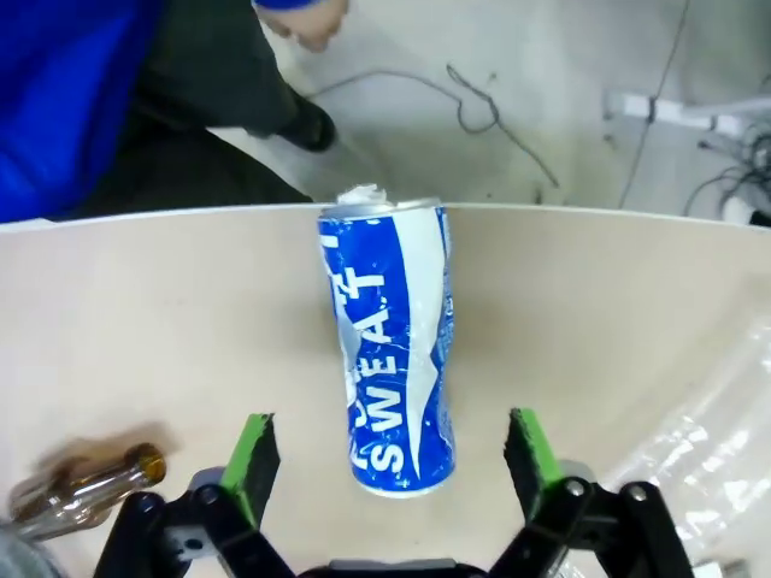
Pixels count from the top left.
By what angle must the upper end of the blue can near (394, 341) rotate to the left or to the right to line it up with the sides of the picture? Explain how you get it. Ends: upper (389, 185); lower (398, 497)
Result: Turn it right by 2 degrees
